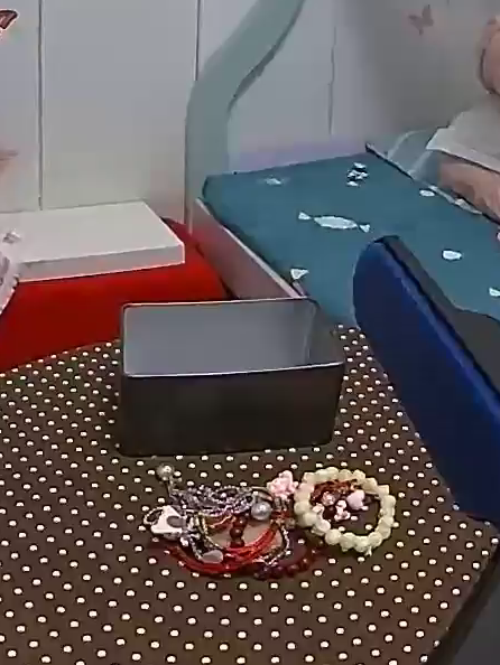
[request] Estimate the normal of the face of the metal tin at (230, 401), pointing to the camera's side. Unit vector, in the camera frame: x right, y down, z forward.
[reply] (0.18, 0.52, -0.84)
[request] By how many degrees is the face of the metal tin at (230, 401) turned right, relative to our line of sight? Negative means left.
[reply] 10
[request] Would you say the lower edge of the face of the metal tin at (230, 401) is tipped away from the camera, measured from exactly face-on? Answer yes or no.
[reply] Yes.
